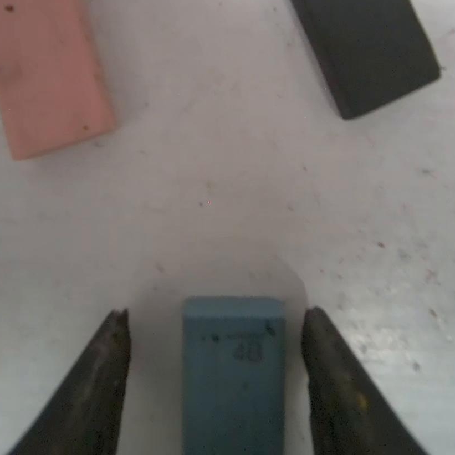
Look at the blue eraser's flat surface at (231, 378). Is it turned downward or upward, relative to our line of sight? down
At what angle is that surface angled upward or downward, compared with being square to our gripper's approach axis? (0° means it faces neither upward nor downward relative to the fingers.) 31 deg up
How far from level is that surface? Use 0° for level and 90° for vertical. 1 deg
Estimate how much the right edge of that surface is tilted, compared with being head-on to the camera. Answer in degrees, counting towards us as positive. -2
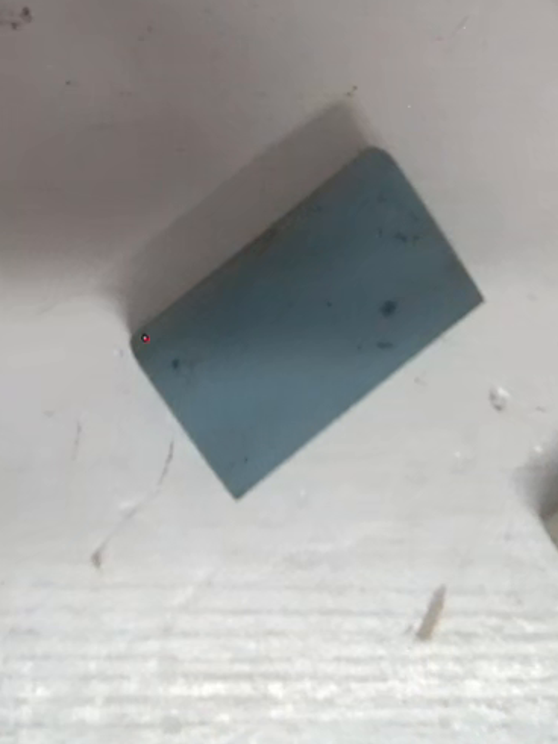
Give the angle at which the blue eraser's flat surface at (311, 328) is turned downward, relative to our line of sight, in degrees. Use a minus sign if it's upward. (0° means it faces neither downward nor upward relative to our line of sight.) 17
